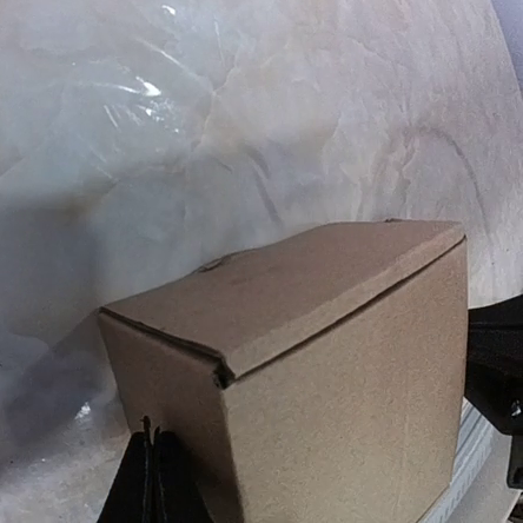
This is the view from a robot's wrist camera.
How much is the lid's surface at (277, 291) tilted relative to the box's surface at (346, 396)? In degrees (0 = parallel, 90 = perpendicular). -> 89°
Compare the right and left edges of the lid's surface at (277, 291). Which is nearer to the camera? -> Right
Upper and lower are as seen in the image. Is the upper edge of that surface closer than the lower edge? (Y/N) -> N
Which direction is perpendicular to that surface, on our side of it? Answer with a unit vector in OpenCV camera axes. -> x=-0.17, y=-0.95, z=-0.25
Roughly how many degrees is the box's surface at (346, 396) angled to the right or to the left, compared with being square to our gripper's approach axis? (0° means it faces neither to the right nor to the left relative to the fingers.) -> 25° right
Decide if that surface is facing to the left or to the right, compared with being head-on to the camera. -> Right
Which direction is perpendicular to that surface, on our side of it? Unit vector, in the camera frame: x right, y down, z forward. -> x=0.63, y=0.07, z=-0.78
